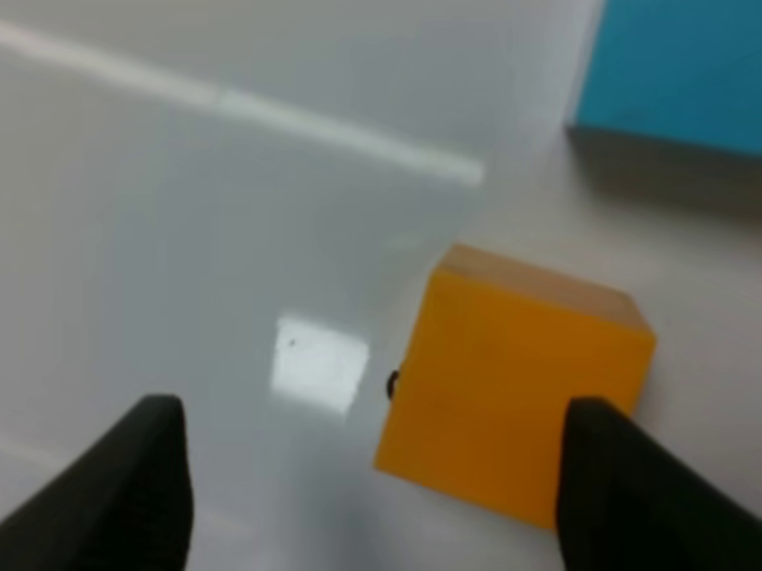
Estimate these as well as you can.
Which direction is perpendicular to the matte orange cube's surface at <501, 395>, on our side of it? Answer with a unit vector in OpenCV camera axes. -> [-0.20, 0.15, -0.97]
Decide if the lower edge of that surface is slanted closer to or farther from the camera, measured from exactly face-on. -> farther
